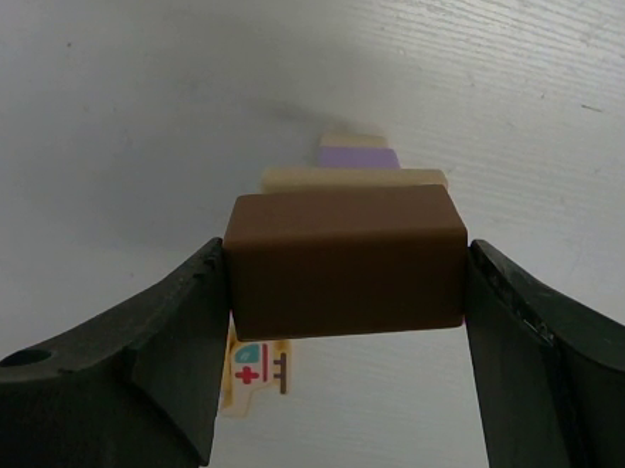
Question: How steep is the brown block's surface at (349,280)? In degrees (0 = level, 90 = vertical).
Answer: 4°.

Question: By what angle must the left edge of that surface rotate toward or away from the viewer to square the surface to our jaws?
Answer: Turn it away from the viewer by 1°.

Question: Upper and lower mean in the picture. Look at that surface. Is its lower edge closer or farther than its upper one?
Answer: Farther.

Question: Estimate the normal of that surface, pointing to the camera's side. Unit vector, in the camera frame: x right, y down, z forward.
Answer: (-0.04, 0.47, -0.88)

